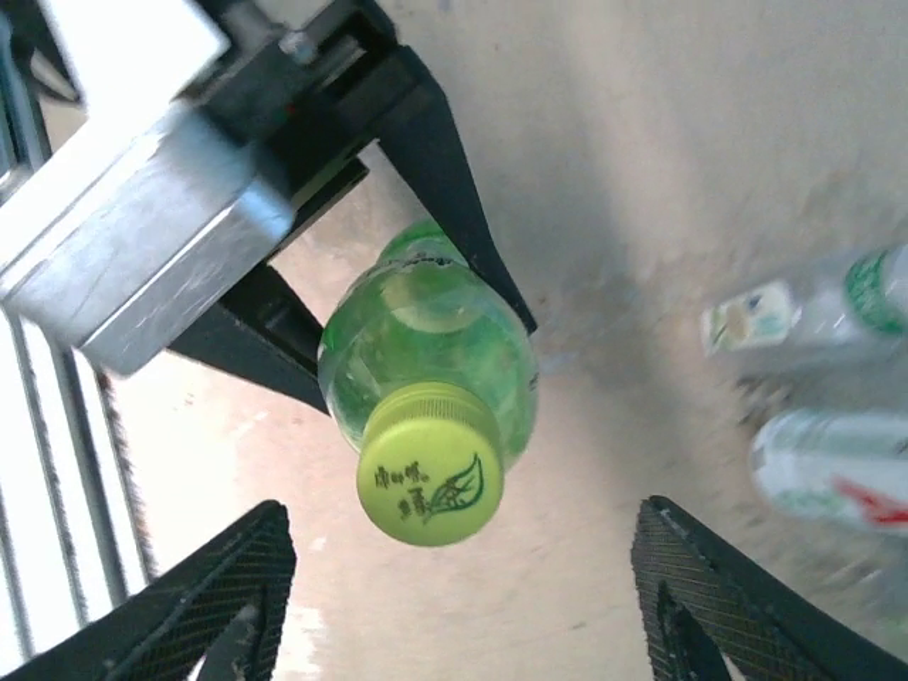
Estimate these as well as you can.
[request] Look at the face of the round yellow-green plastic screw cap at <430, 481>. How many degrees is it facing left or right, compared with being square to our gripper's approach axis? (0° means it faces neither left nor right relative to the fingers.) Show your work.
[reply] Normal (right, down, forward): x=0.04, y=0.26, z=-0.97
Fingers: x=0.01, y=-0.47, z=0.88
Result: 3° right
